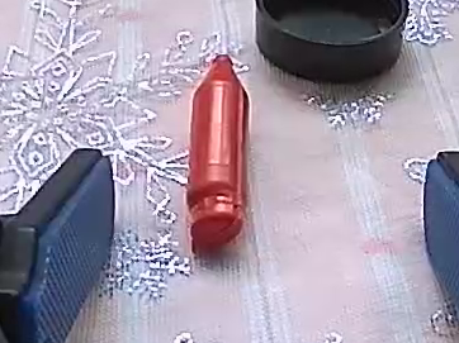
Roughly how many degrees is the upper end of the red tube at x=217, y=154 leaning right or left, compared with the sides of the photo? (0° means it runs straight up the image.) 2° right
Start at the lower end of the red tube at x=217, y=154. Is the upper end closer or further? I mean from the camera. further
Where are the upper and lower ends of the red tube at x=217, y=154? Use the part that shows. x=221, y=56 and x=215, y=253
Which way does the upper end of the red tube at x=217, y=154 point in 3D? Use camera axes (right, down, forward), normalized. [0.01, -0.73, 0.69]
